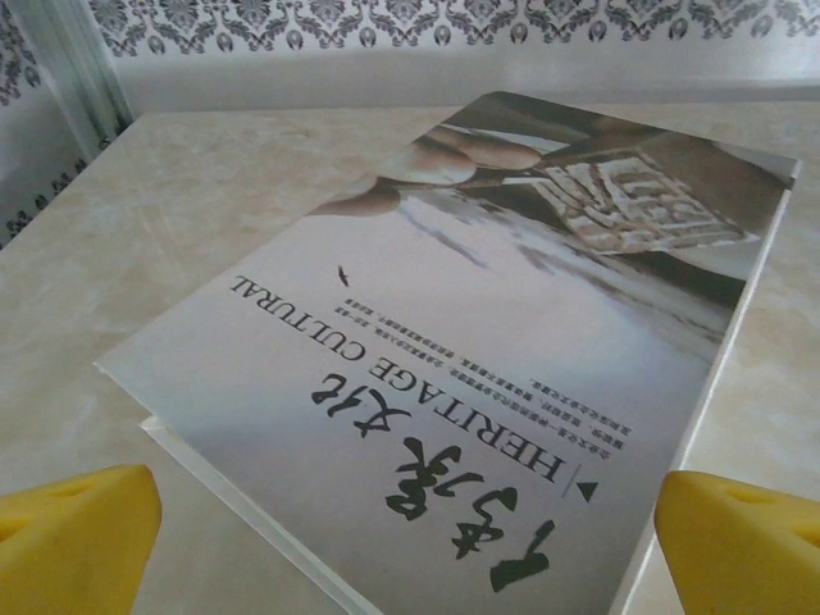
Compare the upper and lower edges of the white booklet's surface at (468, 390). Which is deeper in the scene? the upper edge
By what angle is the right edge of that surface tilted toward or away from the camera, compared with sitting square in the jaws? 3 degrees toward the camera
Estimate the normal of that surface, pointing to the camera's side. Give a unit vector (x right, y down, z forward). x=-0.03, y=-0.71, z=-0.70
